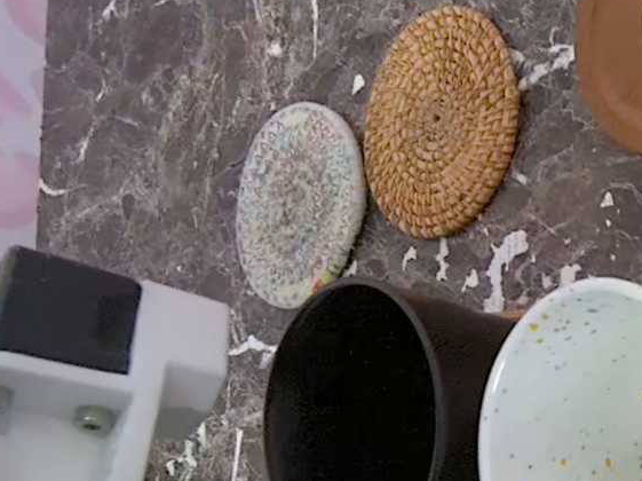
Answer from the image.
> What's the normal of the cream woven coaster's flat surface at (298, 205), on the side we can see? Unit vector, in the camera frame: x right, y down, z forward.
x=-0.84, y=-0.16, z=-0.53
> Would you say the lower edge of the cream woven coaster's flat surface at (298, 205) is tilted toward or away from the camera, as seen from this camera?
toward the camera
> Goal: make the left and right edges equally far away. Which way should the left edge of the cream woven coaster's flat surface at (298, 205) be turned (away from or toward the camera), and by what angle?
turn it toward the camera by 59 degrees
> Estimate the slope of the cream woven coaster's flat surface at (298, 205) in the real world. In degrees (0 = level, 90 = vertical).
1 degree
